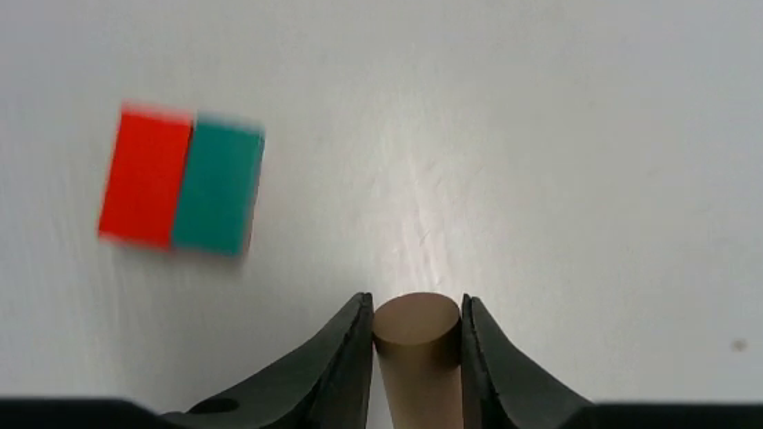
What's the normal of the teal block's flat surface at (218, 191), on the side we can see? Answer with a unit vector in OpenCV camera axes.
x=0.11, y=-0.14, z=-0.98
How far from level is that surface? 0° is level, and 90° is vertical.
1 deg
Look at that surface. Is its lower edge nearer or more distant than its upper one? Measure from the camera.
Nearer
